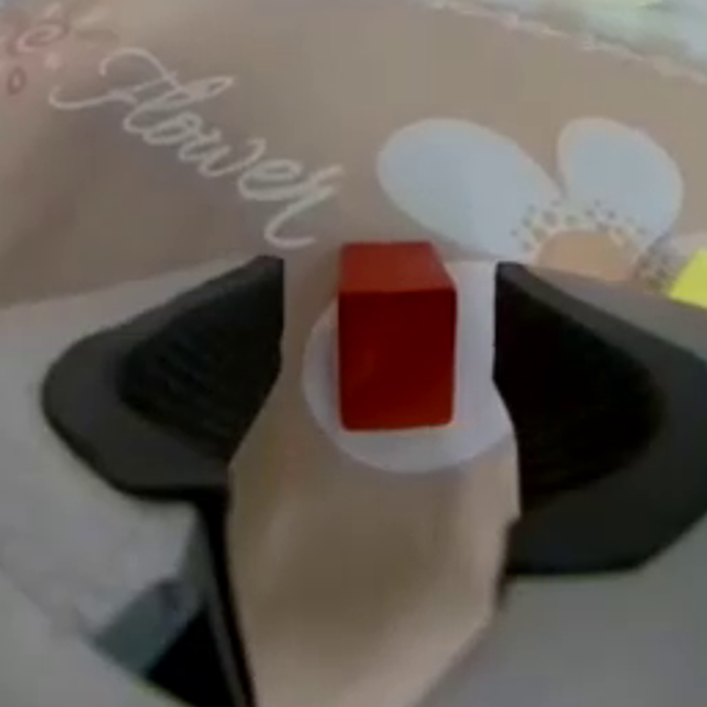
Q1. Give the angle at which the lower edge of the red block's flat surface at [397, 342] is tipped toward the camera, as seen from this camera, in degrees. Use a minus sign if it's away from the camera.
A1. -24

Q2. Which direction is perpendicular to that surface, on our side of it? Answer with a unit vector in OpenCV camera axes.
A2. [0.03, 0.43, -0.90]

